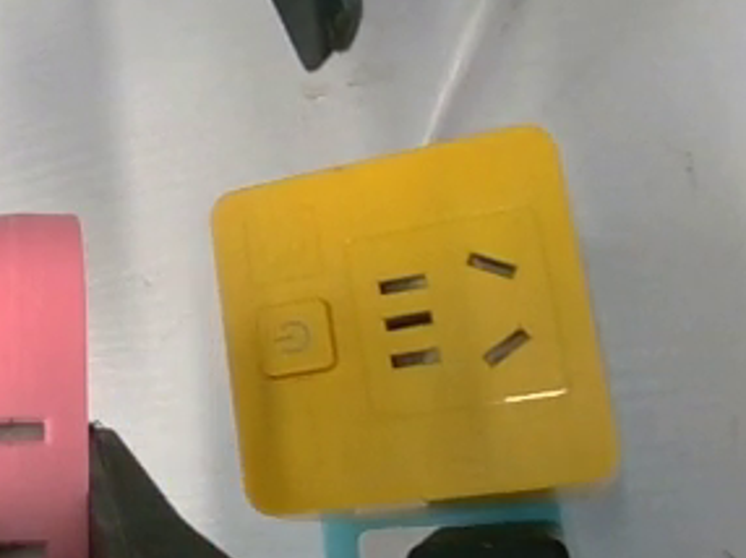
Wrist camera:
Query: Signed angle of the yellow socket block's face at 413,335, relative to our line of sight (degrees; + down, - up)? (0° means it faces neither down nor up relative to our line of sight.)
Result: -10
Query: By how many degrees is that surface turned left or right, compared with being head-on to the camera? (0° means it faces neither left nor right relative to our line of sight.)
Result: 7° left.
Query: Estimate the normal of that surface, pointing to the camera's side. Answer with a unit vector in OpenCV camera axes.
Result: x=-0.16, y=-0.22, z=-0.96
